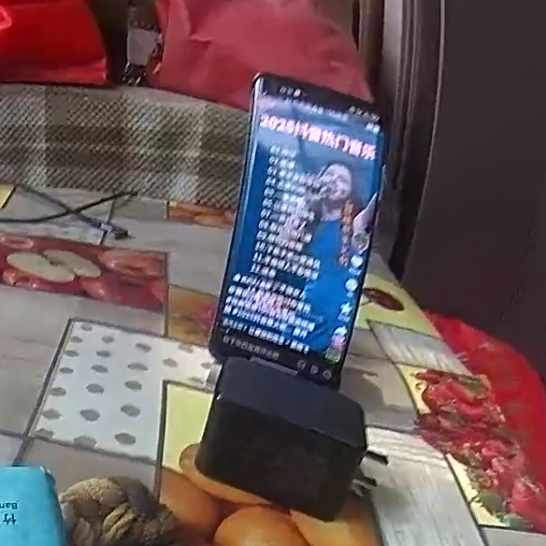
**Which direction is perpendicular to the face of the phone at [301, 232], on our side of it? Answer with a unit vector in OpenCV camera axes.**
(0.03, -0.02, -1.00)

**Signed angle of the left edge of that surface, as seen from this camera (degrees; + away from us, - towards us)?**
-5

